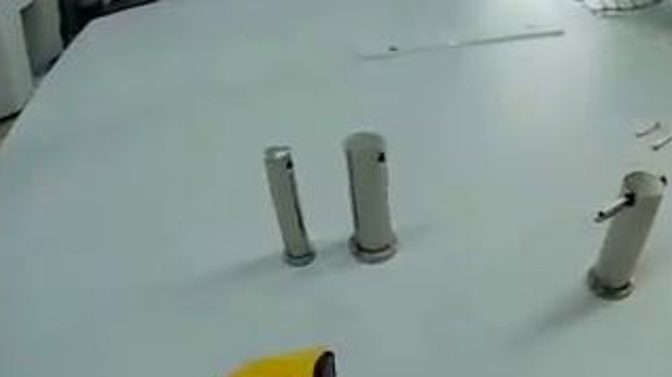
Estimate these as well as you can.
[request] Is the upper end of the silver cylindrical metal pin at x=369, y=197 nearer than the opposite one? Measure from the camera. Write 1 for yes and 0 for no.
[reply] 1
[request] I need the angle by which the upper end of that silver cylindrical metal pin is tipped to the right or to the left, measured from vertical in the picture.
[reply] Left by 5 degrees
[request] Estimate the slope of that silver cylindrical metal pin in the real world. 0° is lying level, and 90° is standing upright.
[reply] 89 degrees
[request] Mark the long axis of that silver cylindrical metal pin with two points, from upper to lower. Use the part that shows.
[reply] x=364, y=132 and x=375, y=262
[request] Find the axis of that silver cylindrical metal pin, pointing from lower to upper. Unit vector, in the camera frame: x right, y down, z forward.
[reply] x=-0.11, y=-0.81, z=-0.58
